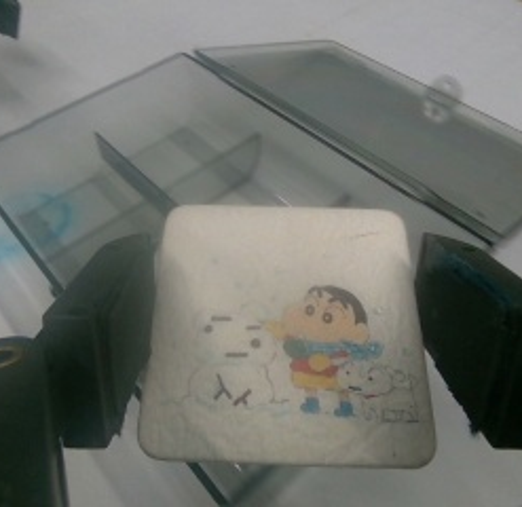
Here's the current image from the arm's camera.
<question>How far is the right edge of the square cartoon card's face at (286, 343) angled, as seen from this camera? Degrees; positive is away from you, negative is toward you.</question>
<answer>3</answer>
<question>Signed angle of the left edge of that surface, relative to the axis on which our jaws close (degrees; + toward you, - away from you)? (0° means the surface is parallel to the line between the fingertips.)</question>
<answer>-2</answer>
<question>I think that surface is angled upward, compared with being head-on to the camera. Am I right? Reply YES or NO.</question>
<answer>YES</answer>
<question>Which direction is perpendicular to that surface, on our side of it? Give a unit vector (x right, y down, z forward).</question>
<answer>(-0.01, -0.44, -0.90)</answer>
